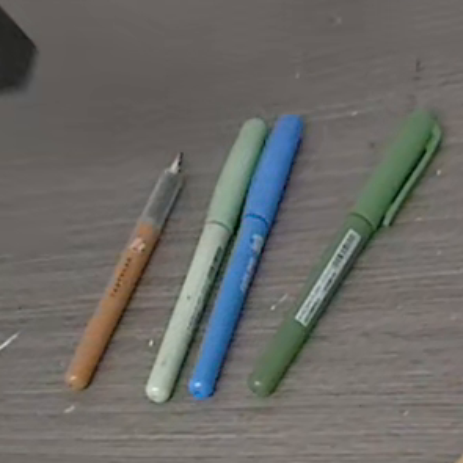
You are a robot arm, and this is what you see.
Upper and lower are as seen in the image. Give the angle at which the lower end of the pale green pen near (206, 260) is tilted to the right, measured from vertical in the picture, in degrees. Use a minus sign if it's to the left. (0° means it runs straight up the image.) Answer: -19
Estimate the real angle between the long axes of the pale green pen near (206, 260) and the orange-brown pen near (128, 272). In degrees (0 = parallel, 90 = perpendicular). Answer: 4°
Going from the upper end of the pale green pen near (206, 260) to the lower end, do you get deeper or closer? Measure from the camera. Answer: closer
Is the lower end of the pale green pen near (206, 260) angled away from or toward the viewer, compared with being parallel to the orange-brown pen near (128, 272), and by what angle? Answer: 1° toward
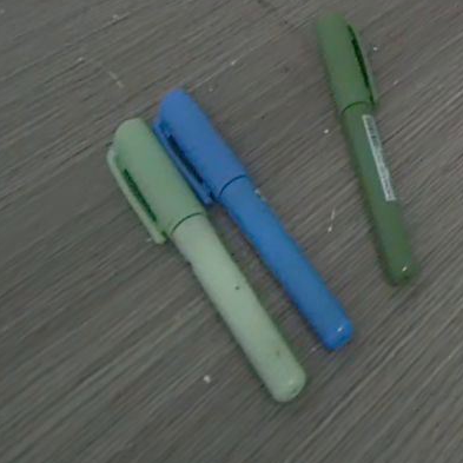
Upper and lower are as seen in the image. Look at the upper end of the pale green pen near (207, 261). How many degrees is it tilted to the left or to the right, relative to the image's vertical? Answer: 35° left
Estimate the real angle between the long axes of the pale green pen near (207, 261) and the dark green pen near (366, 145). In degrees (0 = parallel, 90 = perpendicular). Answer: 20°
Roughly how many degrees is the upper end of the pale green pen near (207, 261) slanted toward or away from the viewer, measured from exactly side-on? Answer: 37° away
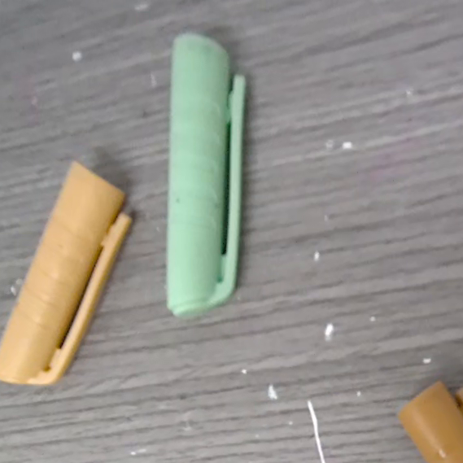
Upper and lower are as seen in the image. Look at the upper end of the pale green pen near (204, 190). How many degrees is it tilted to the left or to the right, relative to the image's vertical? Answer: 2° right
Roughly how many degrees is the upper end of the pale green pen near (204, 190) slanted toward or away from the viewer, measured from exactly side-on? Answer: 17° away
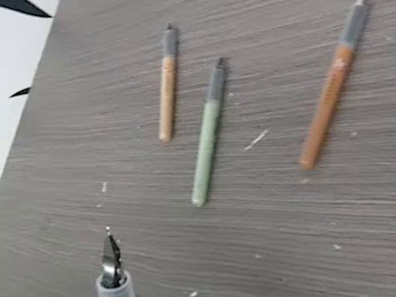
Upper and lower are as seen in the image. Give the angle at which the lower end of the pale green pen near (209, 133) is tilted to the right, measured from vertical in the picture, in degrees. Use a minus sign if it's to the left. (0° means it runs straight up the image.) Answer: -9
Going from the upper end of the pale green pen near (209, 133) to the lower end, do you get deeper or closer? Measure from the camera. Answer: closer
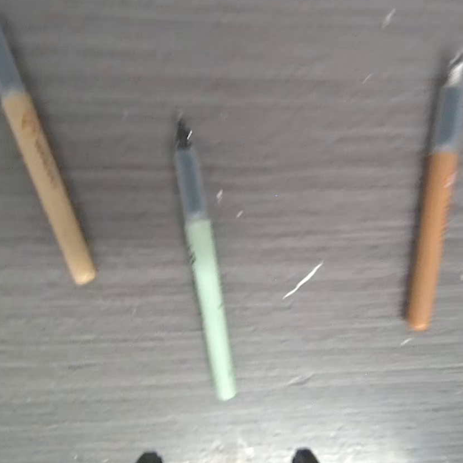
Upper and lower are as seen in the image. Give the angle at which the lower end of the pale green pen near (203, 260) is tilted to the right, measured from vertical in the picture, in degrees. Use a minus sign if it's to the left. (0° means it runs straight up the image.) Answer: 10
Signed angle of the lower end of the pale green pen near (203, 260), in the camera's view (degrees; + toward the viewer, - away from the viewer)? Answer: -5
